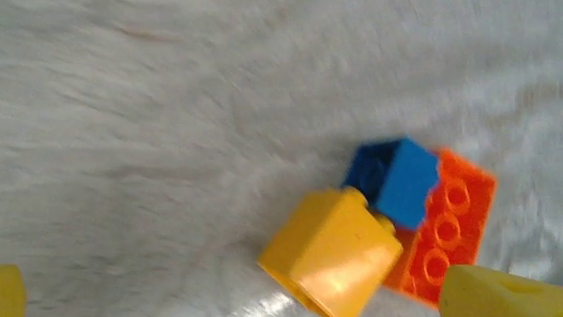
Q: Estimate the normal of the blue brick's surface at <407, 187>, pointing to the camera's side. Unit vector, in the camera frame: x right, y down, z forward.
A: (0.42, -0.02, -0.91)
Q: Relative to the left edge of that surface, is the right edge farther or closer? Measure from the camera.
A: Farther
